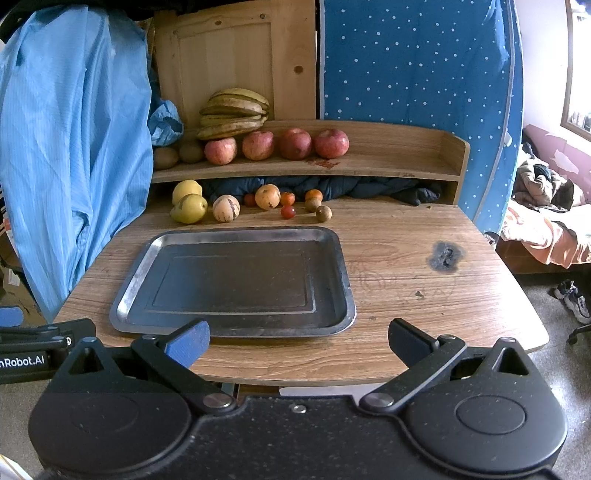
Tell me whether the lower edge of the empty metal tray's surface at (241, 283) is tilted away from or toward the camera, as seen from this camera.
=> Toward the camera.
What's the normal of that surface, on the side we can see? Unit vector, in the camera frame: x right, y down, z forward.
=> [-0.02, -0.81, -0.58]
